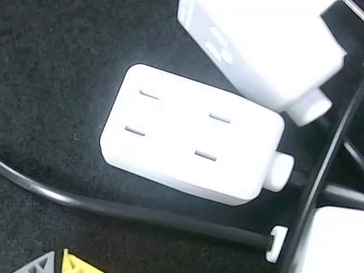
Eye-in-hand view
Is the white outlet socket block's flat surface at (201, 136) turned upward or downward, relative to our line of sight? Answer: Up
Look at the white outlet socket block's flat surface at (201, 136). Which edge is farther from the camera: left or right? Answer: Right
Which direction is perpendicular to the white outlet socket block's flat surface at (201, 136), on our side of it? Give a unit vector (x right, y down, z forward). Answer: [0.16, -0.23, -0.96]
